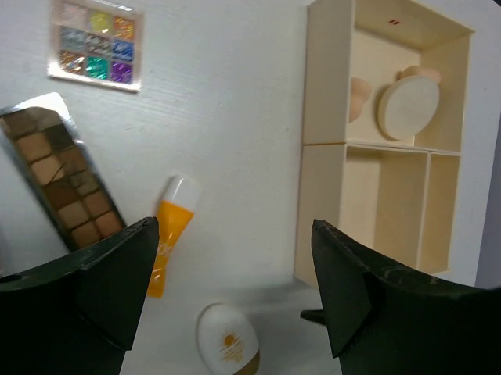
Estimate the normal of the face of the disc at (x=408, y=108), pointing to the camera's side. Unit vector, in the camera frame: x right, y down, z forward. x=0.34, y=0.46, z=-0.82
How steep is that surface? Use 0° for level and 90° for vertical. 23 deg
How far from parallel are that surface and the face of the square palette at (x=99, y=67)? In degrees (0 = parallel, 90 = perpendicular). 23 deg
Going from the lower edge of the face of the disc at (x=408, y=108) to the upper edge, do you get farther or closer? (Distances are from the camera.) closer
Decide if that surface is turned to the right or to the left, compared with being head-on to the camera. right
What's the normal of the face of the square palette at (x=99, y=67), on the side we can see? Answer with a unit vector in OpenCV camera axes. x=0.49, y=0.08, z=-0.87
